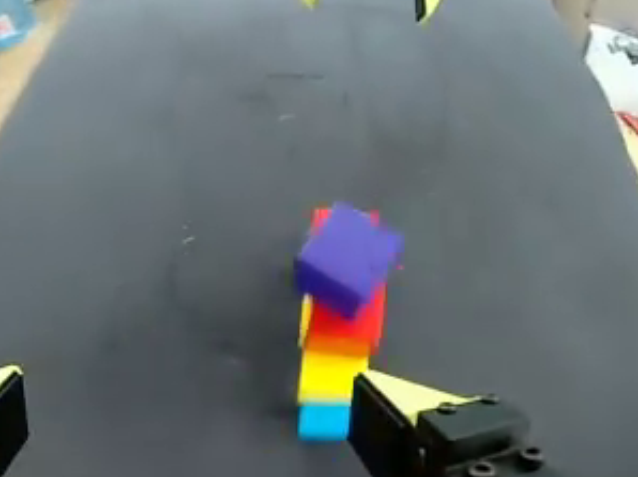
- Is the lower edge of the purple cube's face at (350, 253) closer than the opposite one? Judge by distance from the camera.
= yes
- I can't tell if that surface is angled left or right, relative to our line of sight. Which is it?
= right
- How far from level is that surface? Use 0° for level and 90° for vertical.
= 2 degrees
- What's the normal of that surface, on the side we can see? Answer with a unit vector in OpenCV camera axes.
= (0.13, -0.47, -0.88)
